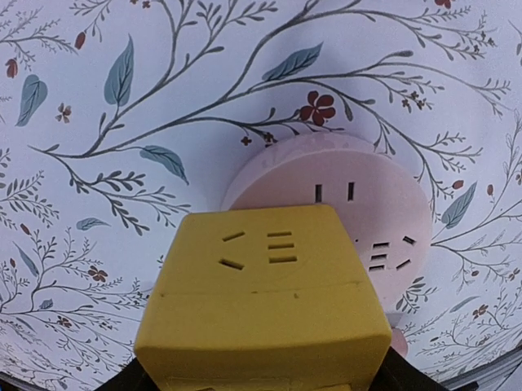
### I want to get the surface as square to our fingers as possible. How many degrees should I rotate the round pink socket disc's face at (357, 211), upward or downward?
0°.

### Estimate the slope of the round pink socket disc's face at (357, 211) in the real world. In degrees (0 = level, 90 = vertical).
1°.

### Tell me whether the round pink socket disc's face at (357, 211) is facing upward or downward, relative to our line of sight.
Down.

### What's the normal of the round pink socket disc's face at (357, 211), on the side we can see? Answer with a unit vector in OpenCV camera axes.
x=0.01, y=0.42, z=-0.91

